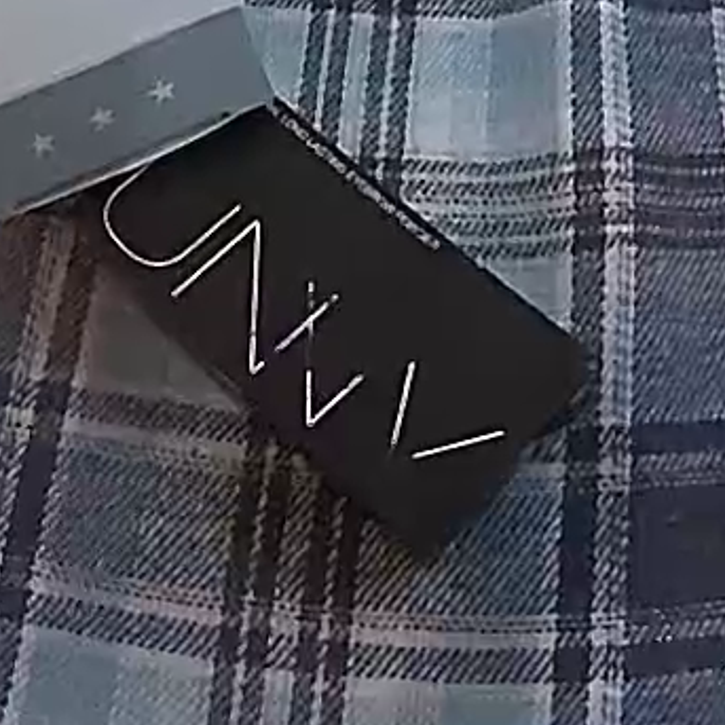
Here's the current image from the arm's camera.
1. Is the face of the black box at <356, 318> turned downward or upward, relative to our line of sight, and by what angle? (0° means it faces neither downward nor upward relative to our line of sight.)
upward by 20°
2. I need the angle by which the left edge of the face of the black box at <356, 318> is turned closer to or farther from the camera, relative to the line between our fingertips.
farther from the camera by 1°
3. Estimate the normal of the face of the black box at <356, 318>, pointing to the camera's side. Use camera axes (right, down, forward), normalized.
(-0.02, -0.32, -0.95)
